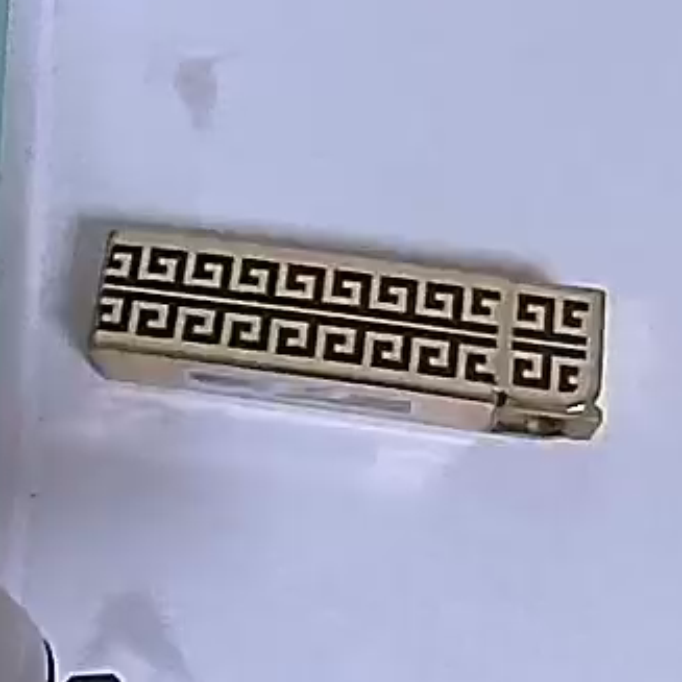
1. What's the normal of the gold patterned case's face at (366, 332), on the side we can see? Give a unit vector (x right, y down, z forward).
x=0.00, y=-0.33, z=-0.95
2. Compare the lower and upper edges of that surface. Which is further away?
The upper edge
